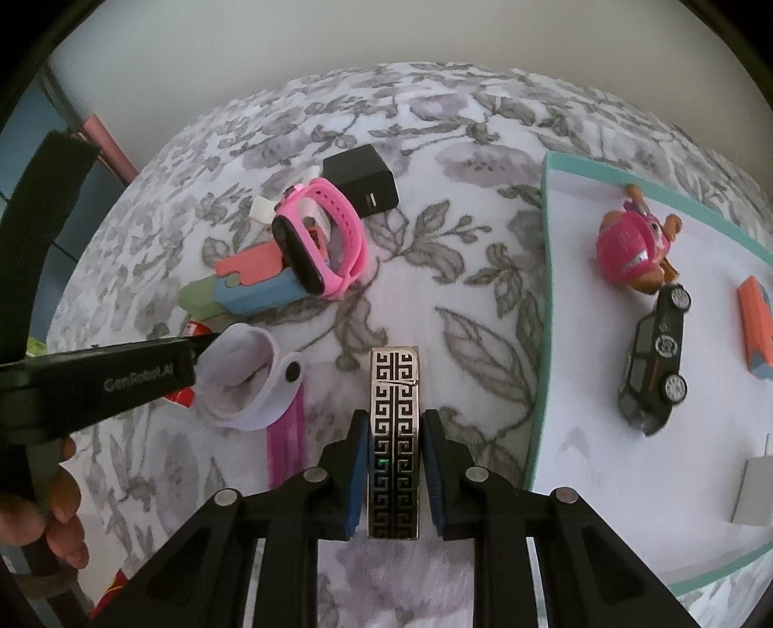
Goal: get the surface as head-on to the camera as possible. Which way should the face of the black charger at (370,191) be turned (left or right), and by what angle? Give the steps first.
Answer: Normal (right, down, forward): x=0.19, y=0.77, z=-0.61
Result: Turn it left by 10°.
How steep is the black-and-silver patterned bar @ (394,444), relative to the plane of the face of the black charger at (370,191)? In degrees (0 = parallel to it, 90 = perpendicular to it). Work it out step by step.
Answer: Ends: upper (396,346); lower (393,540)
Axis, lower to upper (right, down, forward): x=0.03, y=-0.89, z=0.45
Other normal: x=0.19, y=0.77, z=-0.61
Result: 73°.
